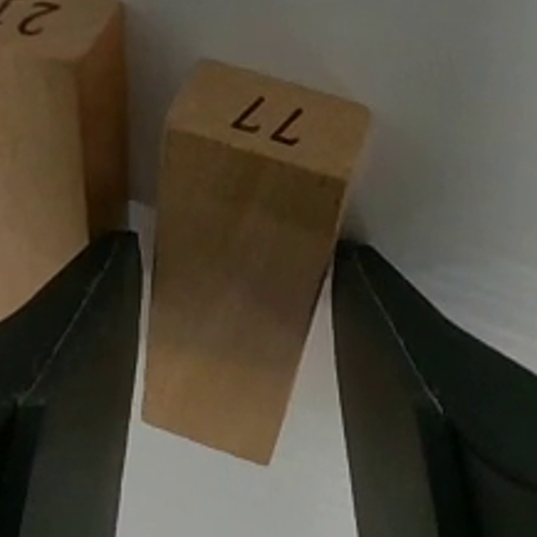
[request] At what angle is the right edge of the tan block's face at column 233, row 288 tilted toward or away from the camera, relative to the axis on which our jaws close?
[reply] Toward the camera by 15°
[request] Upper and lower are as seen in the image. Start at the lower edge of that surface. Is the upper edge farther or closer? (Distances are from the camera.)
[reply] Closer
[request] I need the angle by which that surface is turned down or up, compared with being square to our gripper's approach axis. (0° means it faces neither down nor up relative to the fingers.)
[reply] Up by 10°
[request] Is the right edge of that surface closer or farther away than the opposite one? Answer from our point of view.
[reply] Closer
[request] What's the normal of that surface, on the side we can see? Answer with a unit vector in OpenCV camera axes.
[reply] (-0.24, 0.72, -0.65)
